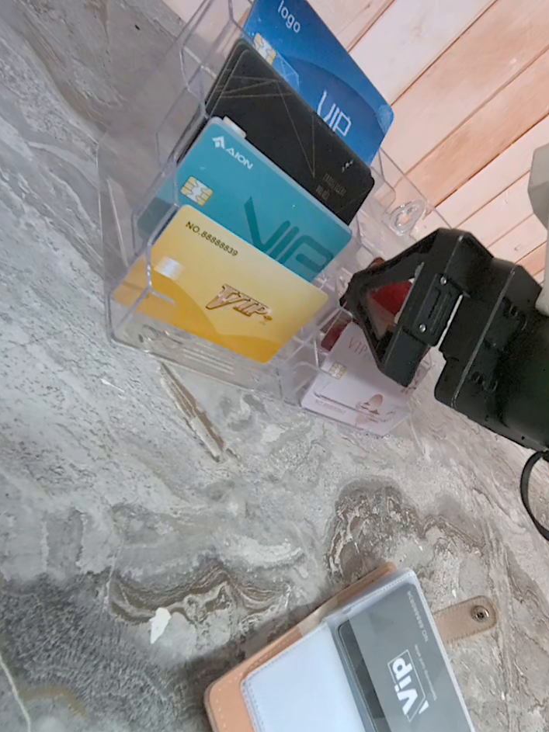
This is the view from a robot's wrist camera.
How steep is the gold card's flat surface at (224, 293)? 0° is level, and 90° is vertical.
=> 76 degrees.
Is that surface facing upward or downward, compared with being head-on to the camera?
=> Down.
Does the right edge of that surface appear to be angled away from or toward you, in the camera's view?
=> Away.
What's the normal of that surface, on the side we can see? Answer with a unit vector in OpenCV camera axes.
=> x=0.27, y=0.72, z=-0.64
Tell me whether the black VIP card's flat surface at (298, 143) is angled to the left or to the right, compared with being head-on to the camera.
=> Right.
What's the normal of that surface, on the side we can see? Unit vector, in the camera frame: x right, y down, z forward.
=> x=0.58, y=0.17, z=-0.80
